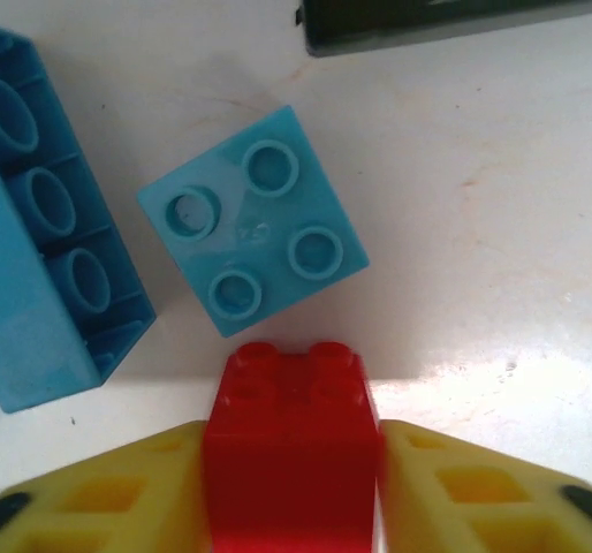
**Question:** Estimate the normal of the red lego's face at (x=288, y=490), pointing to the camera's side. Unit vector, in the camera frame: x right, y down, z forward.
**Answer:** (0.00, 0.27, -0.96)

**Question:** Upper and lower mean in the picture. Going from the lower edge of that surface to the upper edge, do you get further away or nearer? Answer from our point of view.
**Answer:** nearer

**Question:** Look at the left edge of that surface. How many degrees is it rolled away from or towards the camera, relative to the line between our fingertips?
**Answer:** 0°

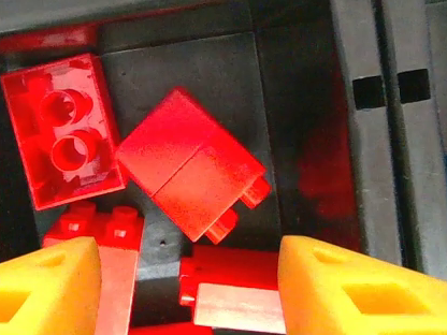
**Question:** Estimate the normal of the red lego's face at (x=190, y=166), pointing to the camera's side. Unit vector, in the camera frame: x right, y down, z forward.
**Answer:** (0.10, 0.21, -0.97)

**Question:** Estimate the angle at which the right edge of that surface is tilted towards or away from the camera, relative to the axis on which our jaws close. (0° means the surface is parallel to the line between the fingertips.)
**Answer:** away from the camera by 1°

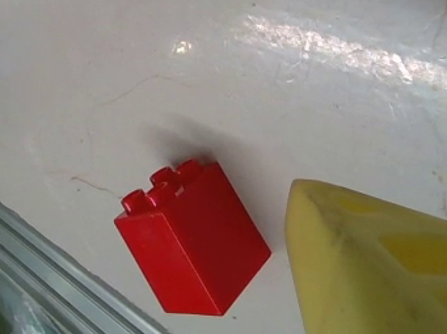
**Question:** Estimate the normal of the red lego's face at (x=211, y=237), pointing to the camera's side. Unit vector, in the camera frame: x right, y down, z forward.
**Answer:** (0.64, -0.17, -0.75)

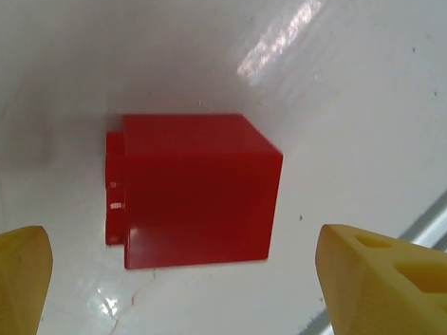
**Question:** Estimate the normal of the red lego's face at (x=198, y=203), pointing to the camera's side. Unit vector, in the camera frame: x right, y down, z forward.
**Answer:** (0.28, 0.43, -0.86)

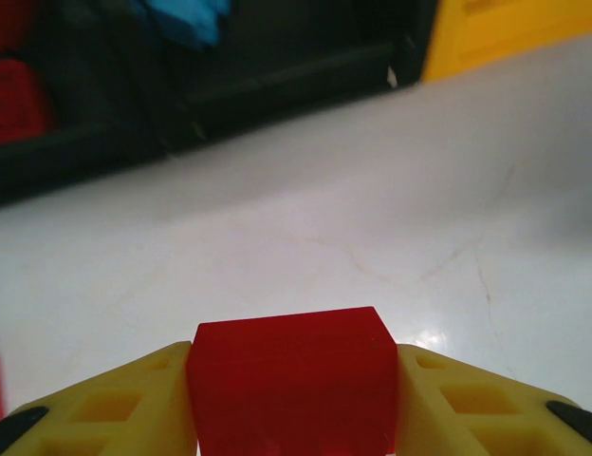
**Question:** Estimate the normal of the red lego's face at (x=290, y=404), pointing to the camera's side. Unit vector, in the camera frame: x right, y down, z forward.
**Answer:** (0.07, 0.17, -0.98)

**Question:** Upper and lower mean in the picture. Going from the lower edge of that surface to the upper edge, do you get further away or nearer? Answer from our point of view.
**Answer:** nearer

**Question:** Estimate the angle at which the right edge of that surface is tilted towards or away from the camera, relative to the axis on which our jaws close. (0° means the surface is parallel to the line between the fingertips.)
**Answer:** away from the camera by 4°

